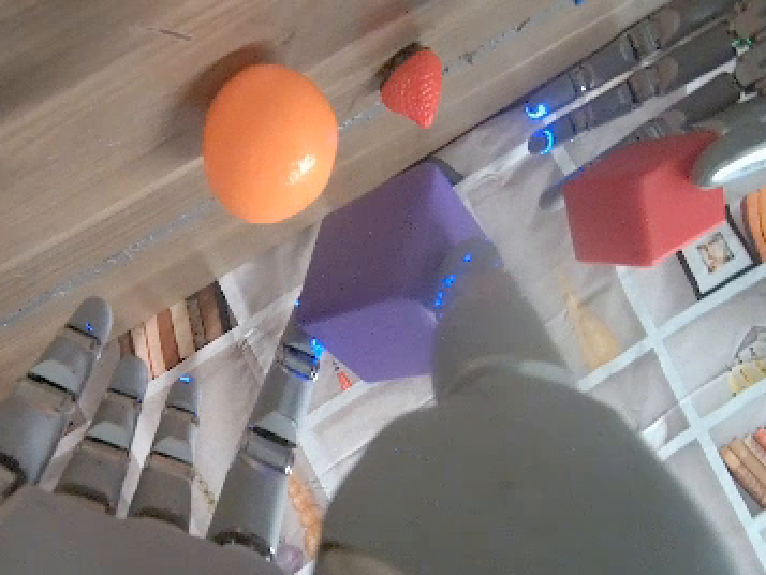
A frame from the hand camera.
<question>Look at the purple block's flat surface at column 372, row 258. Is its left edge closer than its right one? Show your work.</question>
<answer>Normal (right, down, forward): x=-0.50, y=-0.52, z=-0.69
Result: no</answer>
